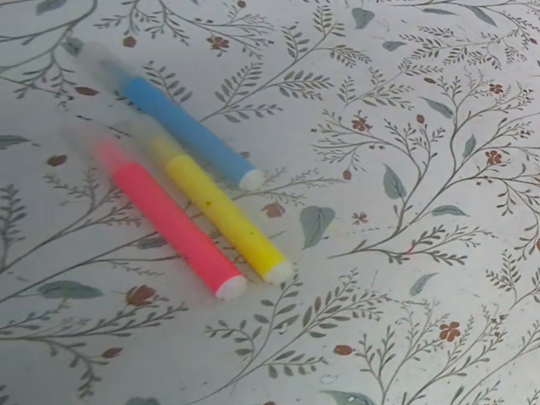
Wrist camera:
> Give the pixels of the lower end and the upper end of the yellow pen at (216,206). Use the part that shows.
(286,281) and (135,119)
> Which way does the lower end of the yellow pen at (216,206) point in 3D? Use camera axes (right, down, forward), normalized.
[0.54, 0.67, -0.51]
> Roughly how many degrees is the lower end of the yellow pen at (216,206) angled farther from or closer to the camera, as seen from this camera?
34 degrees closer to the camera
